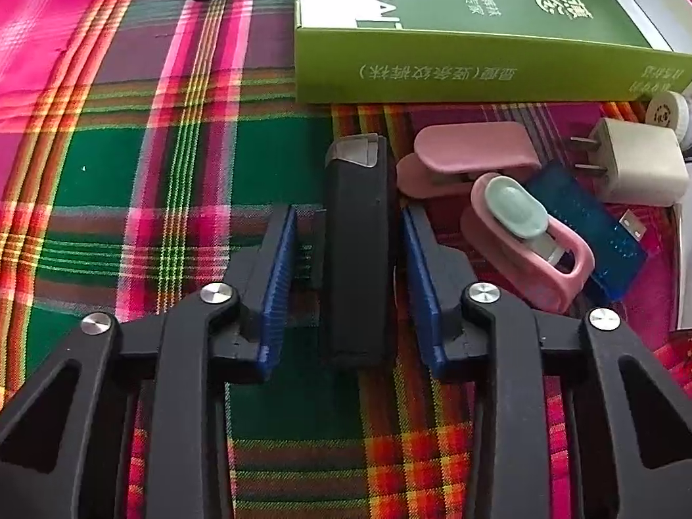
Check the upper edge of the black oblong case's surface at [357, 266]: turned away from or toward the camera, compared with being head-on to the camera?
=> away from the camera
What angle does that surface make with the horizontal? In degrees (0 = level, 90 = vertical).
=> 4 degrees
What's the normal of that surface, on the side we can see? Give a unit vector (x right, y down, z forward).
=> (-0.02, -0.28, -0.96)
